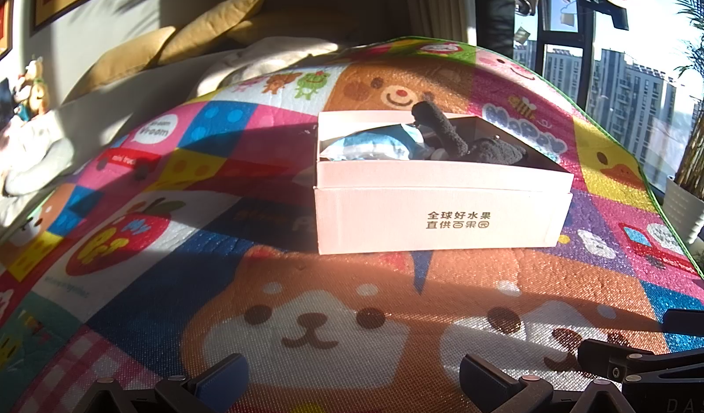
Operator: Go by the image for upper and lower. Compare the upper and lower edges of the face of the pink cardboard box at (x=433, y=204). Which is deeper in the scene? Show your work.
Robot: Normal (right, down, forward): [0.05, 0.41, -0.91]
Result: Lower.
